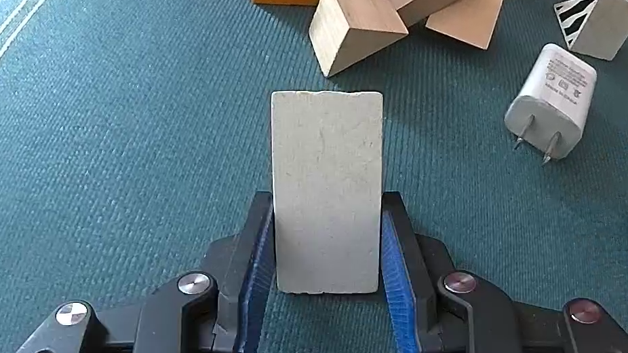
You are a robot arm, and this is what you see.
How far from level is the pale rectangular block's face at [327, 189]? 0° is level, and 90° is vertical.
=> 43°
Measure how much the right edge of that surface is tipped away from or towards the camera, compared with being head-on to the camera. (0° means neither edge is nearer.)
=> 0°
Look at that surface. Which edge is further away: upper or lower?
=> lower
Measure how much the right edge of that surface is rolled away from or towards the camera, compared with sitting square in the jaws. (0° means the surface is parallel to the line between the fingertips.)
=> towards by 1°
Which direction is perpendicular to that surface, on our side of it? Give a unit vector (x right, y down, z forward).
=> [-0.04, 0.24, -0.97]
